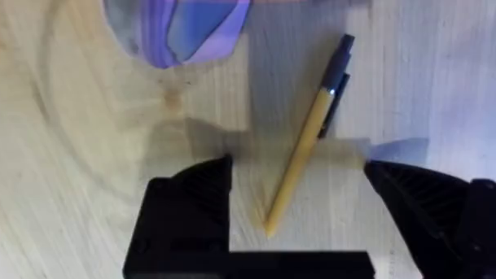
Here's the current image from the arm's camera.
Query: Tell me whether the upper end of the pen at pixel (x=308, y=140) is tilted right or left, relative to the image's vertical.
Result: right
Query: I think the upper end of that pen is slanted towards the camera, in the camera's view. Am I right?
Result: yes
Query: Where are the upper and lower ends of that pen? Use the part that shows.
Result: (x=355, y=37) and (x=264, y=235)
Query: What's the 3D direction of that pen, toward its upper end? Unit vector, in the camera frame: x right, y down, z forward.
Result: [0.34, -0.89, -0.29]
